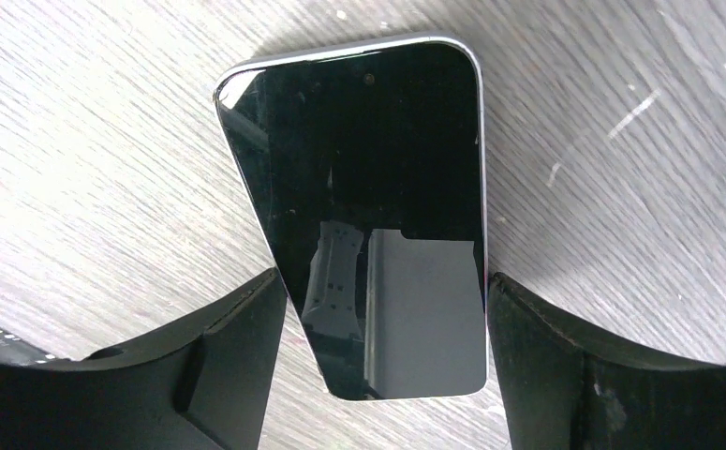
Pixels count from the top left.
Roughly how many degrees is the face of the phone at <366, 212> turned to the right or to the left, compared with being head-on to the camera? 6 degrees left
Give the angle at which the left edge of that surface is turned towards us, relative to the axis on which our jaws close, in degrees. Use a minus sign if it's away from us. -2
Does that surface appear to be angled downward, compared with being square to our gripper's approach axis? no
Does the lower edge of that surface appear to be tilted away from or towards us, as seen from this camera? away
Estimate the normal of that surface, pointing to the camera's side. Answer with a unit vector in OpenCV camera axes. (-0.10, 0.53, -0.84)
